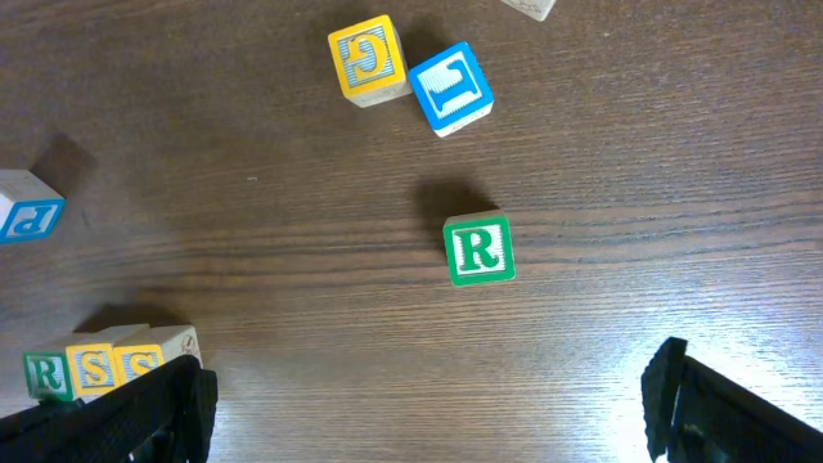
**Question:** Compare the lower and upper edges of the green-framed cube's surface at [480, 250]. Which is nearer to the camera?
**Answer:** upper

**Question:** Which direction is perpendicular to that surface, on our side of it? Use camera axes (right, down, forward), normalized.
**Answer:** (-0.15, 0.14, -0.98)

